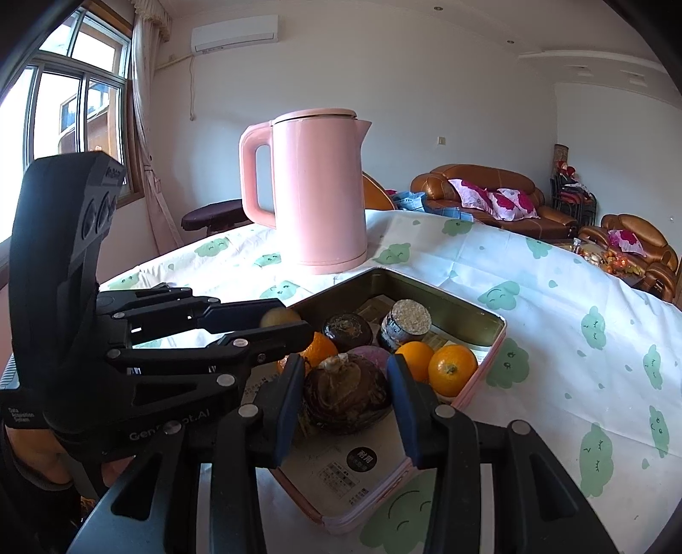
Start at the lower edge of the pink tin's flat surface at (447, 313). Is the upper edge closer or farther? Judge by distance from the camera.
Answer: Closer
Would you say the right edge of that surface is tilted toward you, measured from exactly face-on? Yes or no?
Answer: Yes
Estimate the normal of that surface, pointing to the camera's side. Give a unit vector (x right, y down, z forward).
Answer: [-0.75, 0.34, -0.56]
